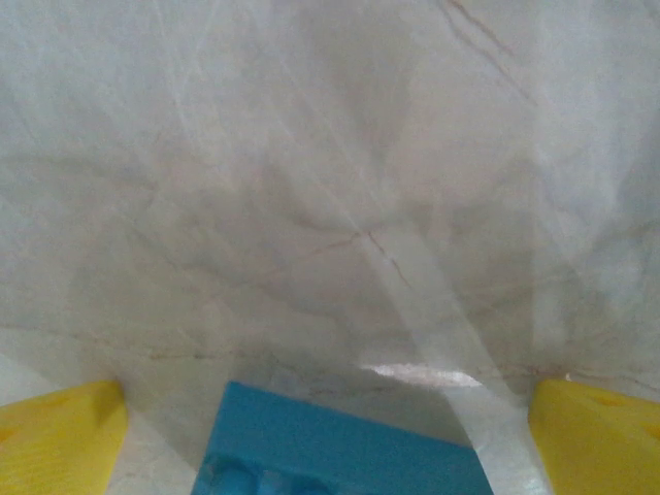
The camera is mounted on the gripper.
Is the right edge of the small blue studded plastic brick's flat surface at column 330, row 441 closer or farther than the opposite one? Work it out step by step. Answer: Normal (right, down, forward): [0.33, -0.86, -0.38]
Result: farther
